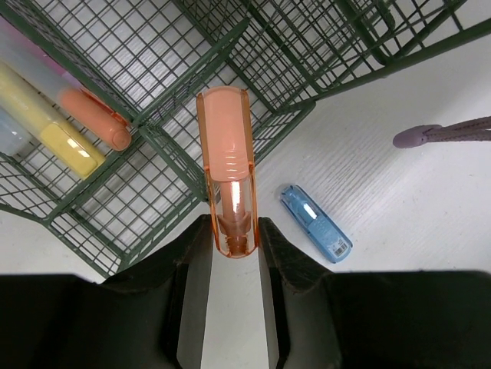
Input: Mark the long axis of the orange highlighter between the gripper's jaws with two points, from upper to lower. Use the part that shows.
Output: x=219, y=86 and x=238, y=258
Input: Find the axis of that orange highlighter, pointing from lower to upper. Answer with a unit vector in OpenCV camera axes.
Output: [-0.11, -0.99, 0.03]
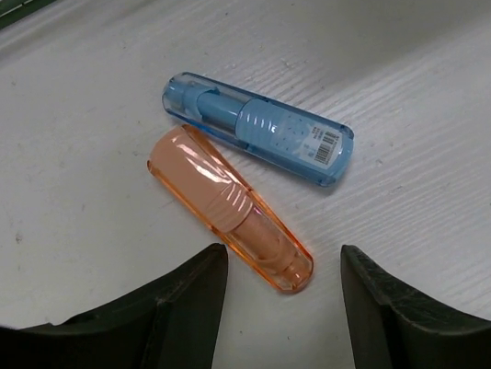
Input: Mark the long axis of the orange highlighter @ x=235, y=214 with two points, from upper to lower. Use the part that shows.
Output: x=162, y=137 and x=304, y=285
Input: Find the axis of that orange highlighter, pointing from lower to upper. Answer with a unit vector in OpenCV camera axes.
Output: [-0.68, -0.71, 0.15]
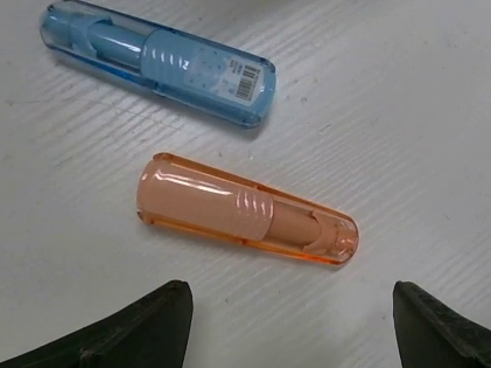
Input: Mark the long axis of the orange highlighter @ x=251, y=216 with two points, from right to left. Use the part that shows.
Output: x=357, y=245 and x=138, y=186
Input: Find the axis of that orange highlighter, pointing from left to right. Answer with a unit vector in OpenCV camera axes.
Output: [0.96, 0.27, 0.06]
